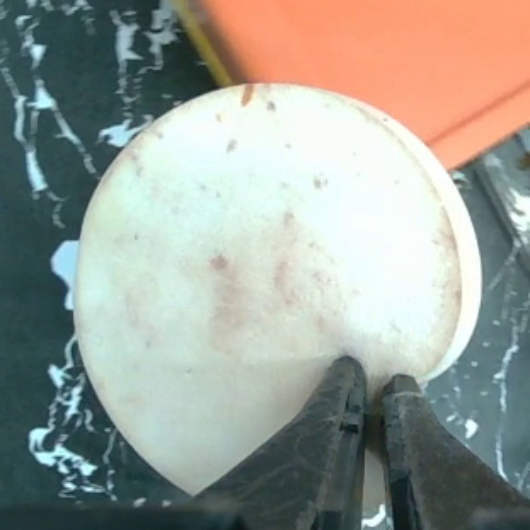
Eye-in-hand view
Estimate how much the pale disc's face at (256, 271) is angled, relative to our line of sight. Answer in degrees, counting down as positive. 4
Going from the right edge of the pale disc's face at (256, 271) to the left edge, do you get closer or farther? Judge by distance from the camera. Farther.
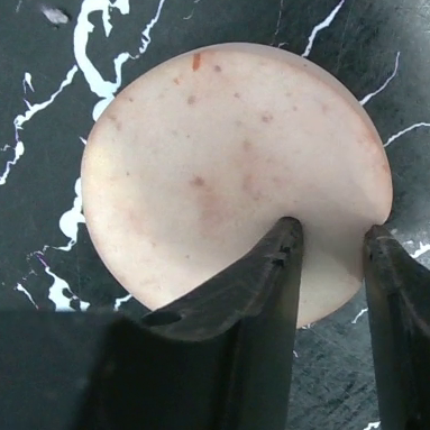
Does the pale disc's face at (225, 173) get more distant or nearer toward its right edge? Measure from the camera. Nearer.
